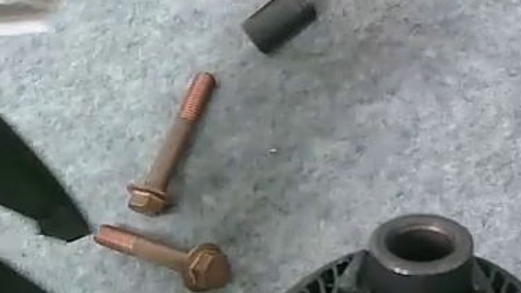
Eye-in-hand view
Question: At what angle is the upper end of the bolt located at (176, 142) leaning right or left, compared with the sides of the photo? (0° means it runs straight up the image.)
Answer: right by 26°

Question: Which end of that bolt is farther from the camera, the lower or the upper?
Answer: the upper end

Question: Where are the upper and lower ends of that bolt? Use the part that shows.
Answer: (209, 74) and (142, 213)

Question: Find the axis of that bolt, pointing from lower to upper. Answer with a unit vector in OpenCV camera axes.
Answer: x=0.33, y=-0.85, z=0.41

